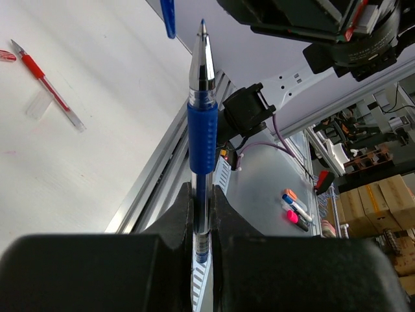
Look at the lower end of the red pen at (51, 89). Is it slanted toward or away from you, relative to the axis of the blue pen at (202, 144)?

toward

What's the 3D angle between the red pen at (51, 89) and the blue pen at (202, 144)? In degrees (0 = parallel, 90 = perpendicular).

43°

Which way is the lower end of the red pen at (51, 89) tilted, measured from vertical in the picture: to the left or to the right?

right

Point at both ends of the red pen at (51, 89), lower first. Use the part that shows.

(83, 130) and (11, 40)

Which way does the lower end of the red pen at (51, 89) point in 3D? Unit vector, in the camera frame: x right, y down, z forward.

[0.56, 0.80, 0.19]

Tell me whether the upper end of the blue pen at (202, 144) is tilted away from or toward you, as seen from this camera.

toward

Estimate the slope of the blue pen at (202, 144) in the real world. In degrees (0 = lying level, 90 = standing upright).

43°

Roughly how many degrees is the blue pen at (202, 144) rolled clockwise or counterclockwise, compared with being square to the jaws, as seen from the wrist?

0°

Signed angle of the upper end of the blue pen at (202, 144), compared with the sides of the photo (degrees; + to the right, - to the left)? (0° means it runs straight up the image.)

0

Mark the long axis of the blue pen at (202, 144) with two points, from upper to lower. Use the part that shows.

(203, 20) and (201, 262)

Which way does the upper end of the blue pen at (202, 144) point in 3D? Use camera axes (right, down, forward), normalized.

[0.02, -0.77, -0.64]

